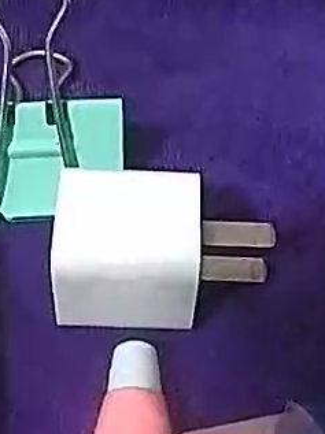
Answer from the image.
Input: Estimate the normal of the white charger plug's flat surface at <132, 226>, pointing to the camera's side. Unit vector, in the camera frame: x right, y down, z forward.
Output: [0.04, -0.57, -0.82]
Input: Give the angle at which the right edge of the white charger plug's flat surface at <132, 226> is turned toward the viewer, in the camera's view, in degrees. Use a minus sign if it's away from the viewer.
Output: -1
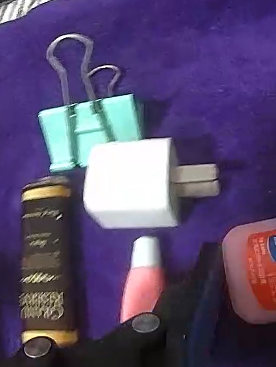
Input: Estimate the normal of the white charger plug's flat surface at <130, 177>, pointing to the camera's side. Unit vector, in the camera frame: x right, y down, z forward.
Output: [-0.26, -0.37, -0.89]
